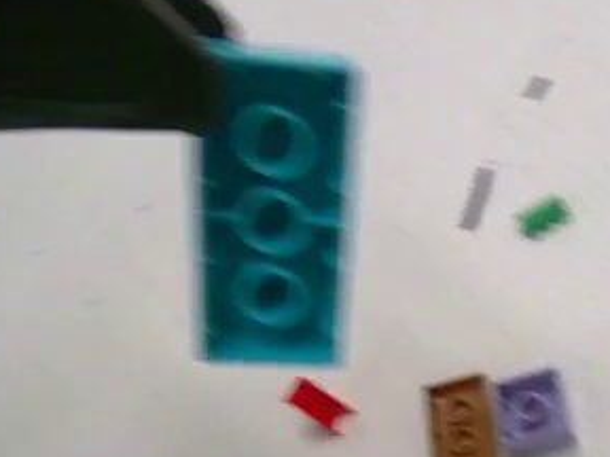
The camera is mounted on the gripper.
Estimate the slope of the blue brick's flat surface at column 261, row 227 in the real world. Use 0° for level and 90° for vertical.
59°

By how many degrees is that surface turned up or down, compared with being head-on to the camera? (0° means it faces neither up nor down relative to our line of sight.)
down by 15°

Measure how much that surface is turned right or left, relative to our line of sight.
right by 1°

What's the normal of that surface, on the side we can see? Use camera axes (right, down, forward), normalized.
(0.07, 0.26, -0.96)

